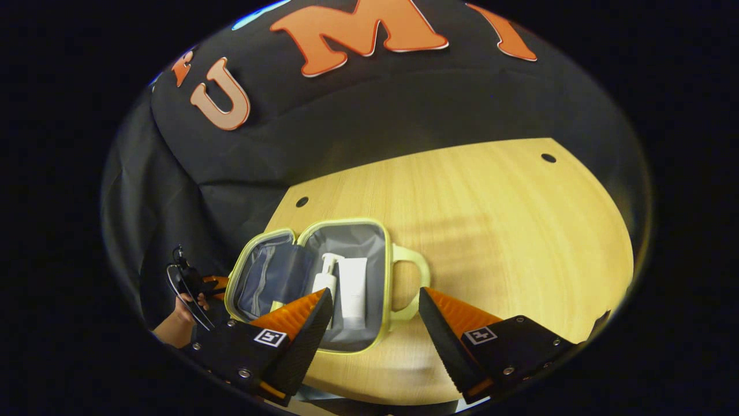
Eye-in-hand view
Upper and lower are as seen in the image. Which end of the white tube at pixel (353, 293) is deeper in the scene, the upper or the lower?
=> Upper.
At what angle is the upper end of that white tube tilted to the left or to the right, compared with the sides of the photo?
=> 2° left.
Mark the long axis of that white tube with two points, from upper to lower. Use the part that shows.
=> (352, 257) and (354, 329)
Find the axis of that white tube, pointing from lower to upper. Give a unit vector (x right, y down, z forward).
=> [-0.06, -0.68, 0.73]
